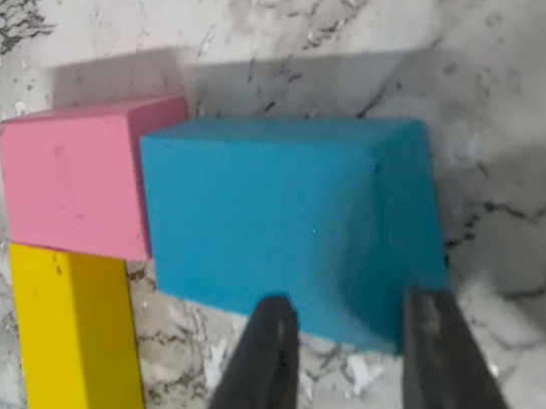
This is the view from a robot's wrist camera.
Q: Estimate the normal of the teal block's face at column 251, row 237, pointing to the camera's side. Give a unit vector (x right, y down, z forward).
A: [-0.71, 0.23, -0.67]
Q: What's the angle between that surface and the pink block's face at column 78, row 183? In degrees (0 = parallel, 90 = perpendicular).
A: 4°
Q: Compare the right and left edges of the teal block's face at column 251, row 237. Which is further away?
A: left
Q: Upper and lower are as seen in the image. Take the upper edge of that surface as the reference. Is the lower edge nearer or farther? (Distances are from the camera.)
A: farther
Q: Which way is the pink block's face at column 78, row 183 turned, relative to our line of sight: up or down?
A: down
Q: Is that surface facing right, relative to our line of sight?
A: no
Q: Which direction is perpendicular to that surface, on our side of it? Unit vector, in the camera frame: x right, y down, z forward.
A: [-0.69, 0.29, -0.66]
